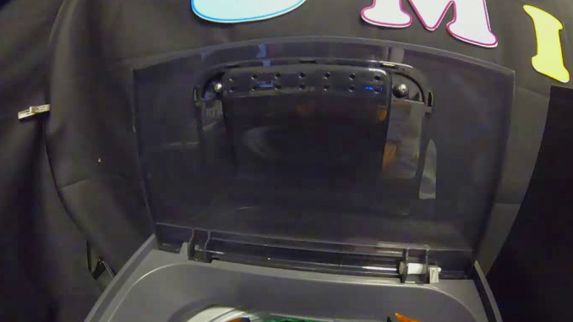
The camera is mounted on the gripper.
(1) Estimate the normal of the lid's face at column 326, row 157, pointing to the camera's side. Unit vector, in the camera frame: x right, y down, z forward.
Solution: [-0.20, 0.24, -0.95]
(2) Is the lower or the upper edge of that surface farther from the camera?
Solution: Lower.
